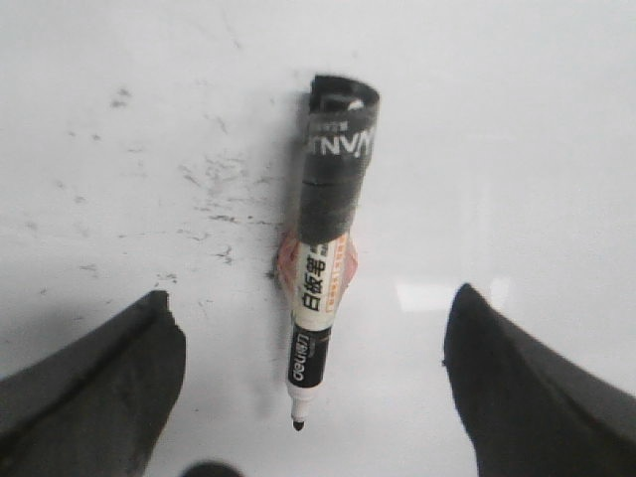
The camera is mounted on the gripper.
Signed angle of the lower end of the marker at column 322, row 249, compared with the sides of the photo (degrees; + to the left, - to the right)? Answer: 8
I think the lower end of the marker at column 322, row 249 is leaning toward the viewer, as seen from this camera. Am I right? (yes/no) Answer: No
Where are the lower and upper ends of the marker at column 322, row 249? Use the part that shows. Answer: column 296, row 429 and column 347, row 78
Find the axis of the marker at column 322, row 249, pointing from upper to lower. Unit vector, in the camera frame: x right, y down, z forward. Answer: (-0.11, 0.84, 0.53)
